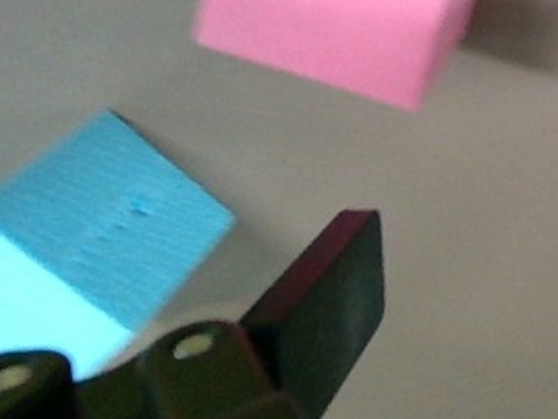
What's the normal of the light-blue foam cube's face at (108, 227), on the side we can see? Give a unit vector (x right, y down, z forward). [0.54, -0.53, -0.66]
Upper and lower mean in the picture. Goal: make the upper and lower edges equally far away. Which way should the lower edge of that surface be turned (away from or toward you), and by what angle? turn it away from me by 35°
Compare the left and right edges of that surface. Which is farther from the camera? right
